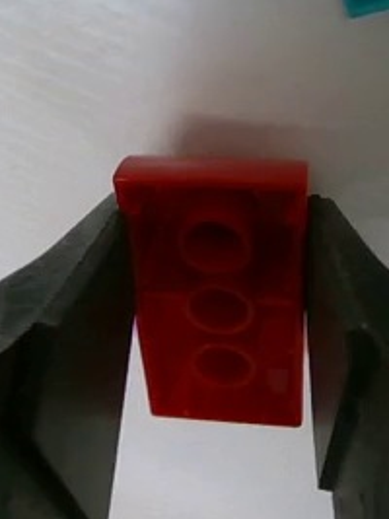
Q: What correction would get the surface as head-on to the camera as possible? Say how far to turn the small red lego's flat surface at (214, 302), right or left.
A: Turn it right by 10°
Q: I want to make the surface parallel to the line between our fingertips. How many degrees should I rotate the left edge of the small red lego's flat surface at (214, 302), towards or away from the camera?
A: Turn it towards the camera by 5°
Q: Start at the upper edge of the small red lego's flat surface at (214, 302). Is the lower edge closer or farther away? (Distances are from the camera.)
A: Farther away
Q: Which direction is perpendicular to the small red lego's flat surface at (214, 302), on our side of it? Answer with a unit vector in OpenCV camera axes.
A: [-0.16, 0.59, -0.79]
